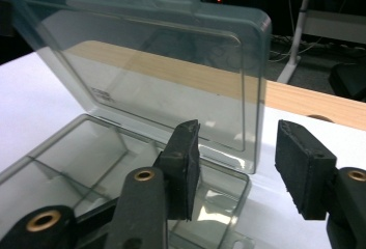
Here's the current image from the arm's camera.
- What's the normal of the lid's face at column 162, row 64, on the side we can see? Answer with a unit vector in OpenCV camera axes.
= (-0.50, 0.76, -0.42)
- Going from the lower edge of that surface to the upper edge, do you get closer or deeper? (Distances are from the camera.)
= closer
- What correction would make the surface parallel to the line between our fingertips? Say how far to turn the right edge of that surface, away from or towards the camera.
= turn it away from the camera by 25°
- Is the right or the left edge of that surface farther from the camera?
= the left edge
